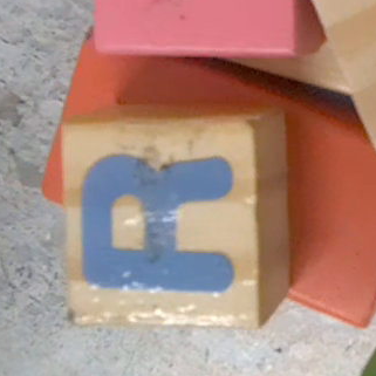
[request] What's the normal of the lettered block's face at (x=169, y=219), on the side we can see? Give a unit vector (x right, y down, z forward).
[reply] x=-0.42, y=0.23, z=-0.88
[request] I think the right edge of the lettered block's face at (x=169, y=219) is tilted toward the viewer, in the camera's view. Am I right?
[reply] Yes
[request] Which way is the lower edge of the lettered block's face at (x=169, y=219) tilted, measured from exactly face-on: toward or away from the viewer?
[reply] Away
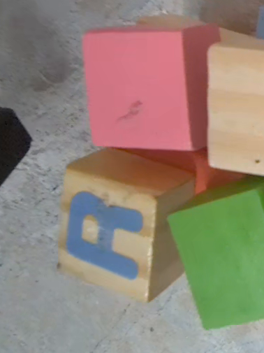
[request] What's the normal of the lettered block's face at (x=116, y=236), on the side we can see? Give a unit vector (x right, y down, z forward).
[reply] x=-0.70, y=0.31, z=-0.65
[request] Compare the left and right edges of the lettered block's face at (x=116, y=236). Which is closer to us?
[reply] The right edge
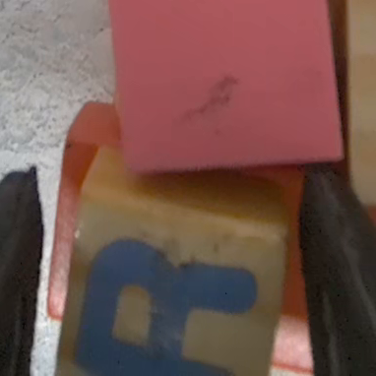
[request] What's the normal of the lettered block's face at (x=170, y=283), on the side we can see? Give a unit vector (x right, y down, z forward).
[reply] x=-0.08, y=0.31, z=-0.95
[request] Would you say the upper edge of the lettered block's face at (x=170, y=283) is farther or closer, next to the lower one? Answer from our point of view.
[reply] Closer
